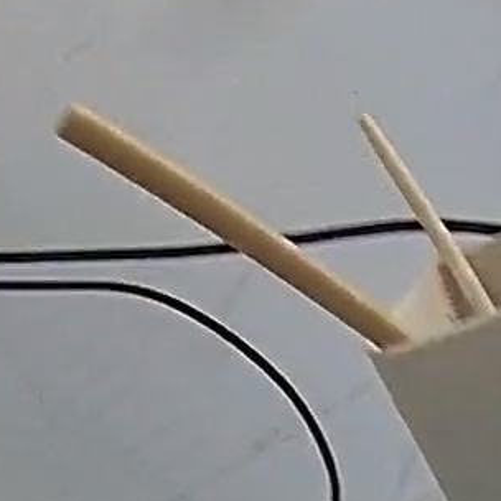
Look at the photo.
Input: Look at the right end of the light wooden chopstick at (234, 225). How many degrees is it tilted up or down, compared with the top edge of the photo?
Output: Down by 34 deg
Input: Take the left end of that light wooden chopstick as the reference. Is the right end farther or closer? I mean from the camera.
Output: Farther
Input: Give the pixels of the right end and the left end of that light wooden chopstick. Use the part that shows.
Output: (401, 344) and (63, 115)
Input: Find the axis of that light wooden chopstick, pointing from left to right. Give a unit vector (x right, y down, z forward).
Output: (0.76, 0.54, 0.36)
